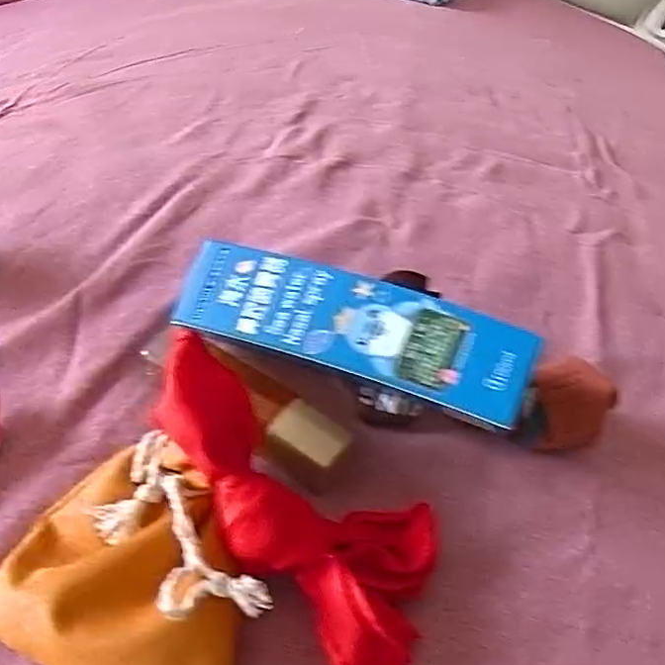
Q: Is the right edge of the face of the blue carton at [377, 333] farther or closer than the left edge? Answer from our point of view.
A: Closer.
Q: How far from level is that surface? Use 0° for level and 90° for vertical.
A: 35 degrees.
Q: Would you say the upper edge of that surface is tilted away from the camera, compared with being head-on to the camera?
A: Yes.
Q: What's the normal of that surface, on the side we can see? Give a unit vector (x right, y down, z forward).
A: x=-0.21, y=-0.27, z=-0.94
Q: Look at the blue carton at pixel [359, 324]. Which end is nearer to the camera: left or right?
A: Right.
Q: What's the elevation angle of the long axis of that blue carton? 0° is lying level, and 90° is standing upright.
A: 7 degrees.
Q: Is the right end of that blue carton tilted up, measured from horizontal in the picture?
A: No.
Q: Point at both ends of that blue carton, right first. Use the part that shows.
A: [531, 390] and [183, 274]
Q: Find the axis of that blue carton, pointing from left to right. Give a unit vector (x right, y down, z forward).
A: x=0.90, y=0.32, z=-0.30
